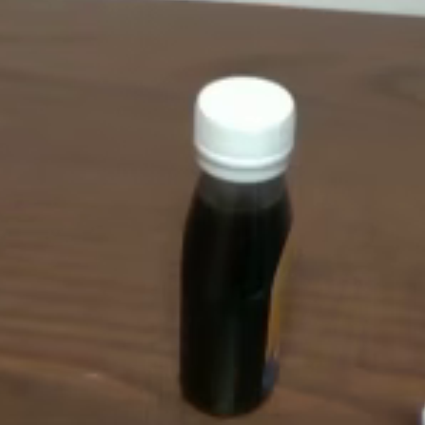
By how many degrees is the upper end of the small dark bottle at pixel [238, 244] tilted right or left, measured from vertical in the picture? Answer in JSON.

{"direction": "right", "degrees": 5}

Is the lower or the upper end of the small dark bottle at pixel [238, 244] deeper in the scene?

The lower end.

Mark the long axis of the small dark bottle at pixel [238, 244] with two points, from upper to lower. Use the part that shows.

[253, 78] and [223, 415]

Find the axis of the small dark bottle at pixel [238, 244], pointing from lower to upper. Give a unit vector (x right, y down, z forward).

(0.06, -0.87, -0.49)

